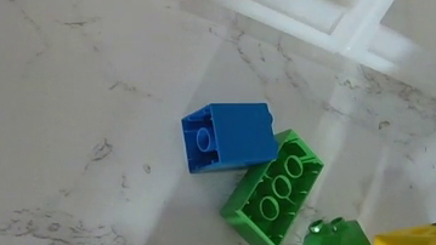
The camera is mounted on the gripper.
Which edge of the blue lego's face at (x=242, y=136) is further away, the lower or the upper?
the upper edge

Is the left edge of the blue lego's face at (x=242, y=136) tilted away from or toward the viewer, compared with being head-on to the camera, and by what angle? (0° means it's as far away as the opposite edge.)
toward the viewer by 37 deg

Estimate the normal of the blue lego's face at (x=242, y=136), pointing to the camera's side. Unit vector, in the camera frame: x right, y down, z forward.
[0.55, -0.24, -0.80]

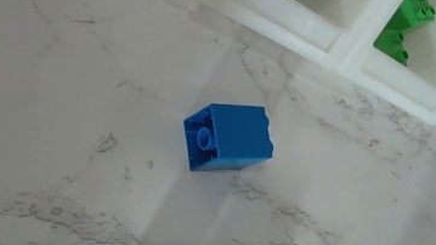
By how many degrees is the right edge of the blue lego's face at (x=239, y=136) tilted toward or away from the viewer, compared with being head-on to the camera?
away from the viewer by 37 deg

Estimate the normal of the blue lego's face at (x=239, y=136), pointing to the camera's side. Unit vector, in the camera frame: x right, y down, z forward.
[0.55, -0.28, -0.79]

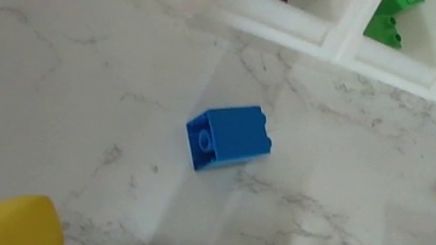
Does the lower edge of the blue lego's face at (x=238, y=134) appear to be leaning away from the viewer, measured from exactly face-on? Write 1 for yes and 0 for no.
0

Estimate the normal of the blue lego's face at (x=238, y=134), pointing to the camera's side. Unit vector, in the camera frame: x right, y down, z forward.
[0.46, -0.26, -0.85]

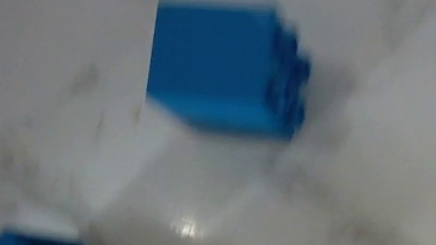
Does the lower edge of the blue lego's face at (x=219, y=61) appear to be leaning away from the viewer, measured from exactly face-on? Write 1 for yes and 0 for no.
0

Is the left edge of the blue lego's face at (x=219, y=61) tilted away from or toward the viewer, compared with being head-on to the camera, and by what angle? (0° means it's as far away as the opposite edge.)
away from the viewer by 26 deg

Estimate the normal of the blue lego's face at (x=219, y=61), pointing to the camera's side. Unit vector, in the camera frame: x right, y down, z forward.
[-0.41, -0.32, -0.85]

